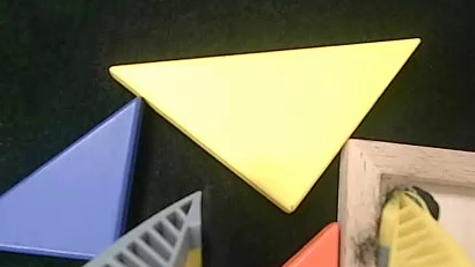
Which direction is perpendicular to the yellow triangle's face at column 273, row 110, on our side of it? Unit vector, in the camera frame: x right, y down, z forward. [0.05, -0.22, -0.97]
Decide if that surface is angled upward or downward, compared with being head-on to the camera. upward
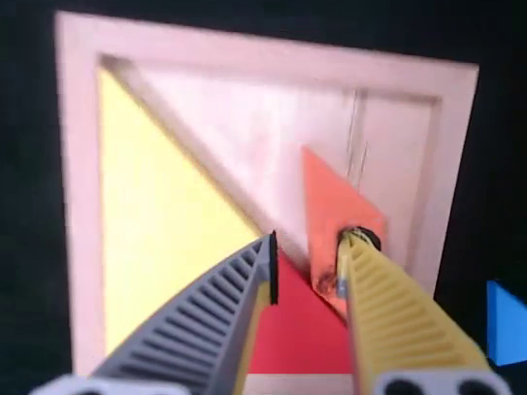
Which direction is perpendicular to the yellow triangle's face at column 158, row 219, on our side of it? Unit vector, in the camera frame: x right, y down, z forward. [0.02, 0.28, -0.96]
